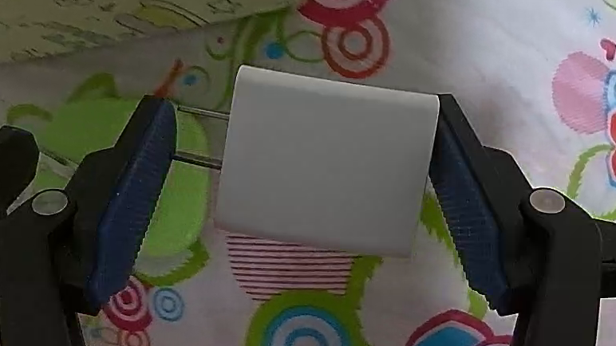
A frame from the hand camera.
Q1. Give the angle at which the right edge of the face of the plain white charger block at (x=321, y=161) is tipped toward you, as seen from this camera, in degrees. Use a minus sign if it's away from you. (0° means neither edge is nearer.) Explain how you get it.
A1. Normal (right, down, forward): (-0.06, 0.13, -0.99)
Result: 2

